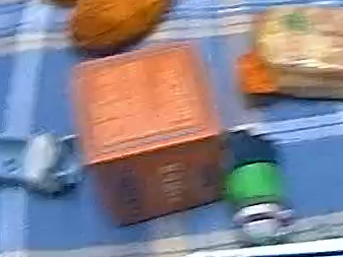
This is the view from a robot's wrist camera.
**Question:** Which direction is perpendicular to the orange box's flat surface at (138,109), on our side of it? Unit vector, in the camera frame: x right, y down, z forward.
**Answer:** (-0.12, -0.53, -0.84)

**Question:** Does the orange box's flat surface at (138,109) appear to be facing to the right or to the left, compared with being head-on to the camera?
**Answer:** left

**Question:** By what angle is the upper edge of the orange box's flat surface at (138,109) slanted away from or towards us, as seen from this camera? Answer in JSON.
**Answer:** {"direction": "away", "degrees": 35}

